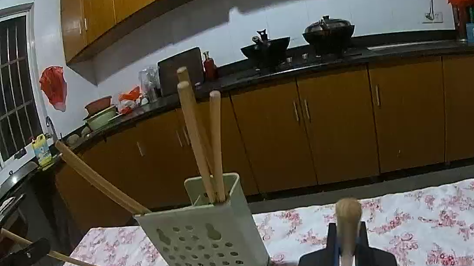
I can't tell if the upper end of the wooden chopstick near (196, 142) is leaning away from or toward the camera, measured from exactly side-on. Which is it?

toward the camera

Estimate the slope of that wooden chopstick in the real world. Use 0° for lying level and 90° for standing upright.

59°

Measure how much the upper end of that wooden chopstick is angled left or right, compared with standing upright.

4° right

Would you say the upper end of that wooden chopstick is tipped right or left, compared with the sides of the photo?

left

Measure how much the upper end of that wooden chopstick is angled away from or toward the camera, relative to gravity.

31° toward the camera

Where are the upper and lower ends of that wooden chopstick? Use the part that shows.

(184, 81) and (213, 202)

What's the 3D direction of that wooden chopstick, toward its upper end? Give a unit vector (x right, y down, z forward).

[-0.06, -0.72, -0.70]

